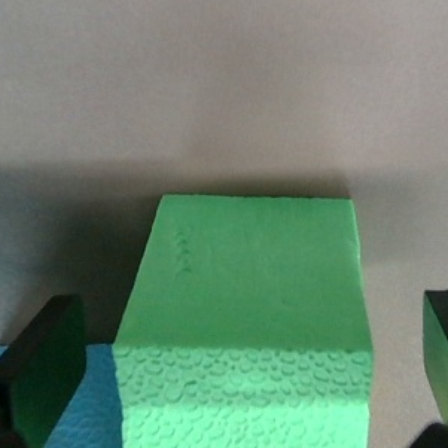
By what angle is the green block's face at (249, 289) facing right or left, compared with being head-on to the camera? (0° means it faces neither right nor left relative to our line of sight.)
left by 1 deg

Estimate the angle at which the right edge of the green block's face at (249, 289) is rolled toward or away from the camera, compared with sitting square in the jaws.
away by 2 deg

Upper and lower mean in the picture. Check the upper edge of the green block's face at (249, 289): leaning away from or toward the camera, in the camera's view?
away

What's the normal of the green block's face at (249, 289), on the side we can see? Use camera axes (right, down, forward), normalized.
x=-0.02, y=-0.83, z=-0.56

